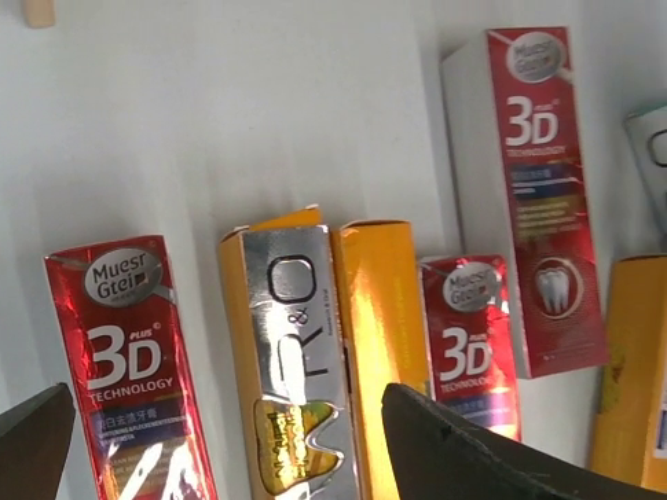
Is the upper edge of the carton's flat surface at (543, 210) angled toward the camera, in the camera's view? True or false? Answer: False
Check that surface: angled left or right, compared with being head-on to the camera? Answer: Right
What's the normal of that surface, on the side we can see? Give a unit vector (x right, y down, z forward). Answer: [0.39, -0.14, -0.91]
